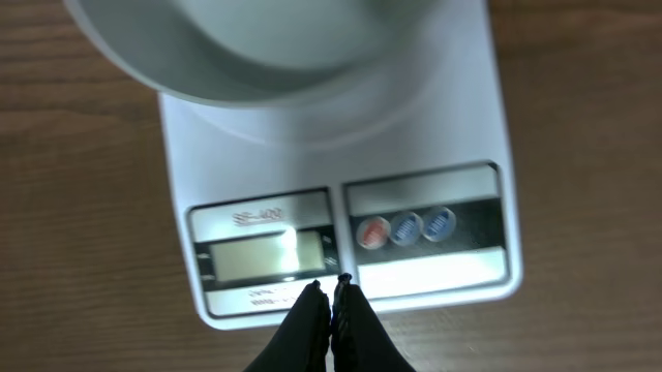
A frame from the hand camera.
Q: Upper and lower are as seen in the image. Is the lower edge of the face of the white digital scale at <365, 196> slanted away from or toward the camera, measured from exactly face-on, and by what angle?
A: 7° away
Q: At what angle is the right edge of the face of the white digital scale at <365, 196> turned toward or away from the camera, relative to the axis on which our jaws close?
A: 4° toward
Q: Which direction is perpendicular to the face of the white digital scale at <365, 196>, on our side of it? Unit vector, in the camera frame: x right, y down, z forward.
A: [-0.08, 0.09, -0.99]
